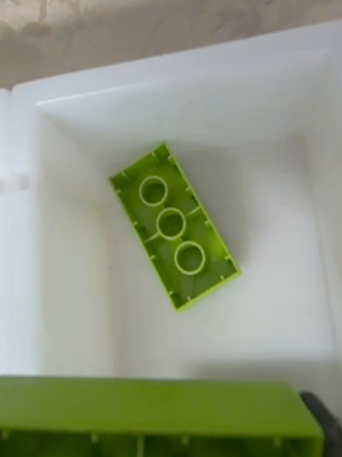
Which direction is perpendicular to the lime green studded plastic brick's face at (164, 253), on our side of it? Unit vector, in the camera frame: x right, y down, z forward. [-0.09, -0.13, -0.99]
